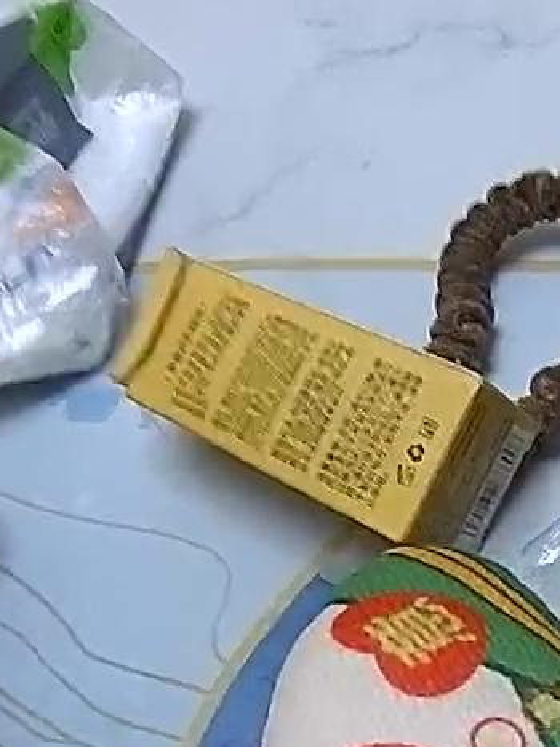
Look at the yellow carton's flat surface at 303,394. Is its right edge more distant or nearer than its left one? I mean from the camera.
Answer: Nearer.
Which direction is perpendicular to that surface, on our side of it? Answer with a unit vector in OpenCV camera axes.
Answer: (-0.52, -0.27, -0.81)
